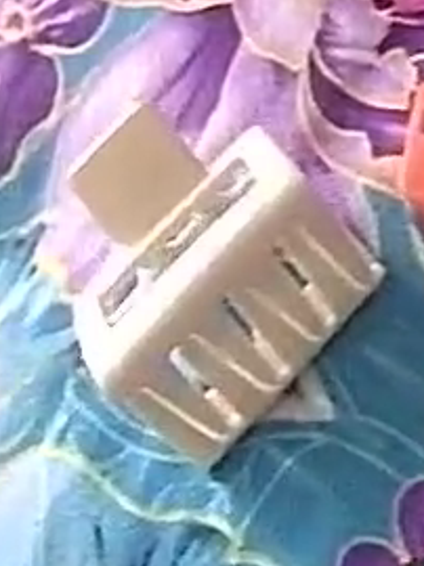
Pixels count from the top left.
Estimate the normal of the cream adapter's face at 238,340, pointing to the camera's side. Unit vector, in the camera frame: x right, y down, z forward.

[0.42, 0.52, -0.74]

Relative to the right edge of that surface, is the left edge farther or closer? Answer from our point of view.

Closer.

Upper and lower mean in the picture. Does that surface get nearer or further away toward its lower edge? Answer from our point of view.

Further away.

